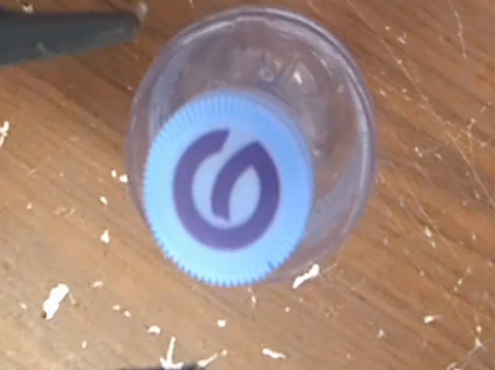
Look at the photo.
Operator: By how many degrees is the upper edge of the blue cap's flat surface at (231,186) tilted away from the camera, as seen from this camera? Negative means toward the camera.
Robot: -4
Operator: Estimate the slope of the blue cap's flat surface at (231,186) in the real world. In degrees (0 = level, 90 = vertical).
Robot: 5 deg
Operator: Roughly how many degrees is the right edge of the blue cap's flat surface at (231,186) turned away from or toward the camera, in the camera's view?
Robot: toward by 5 deg
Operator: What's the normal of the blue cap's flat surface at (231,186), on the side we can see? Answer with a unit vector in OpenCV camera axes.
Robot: x=-0.06, y=0.07, z=-1.00
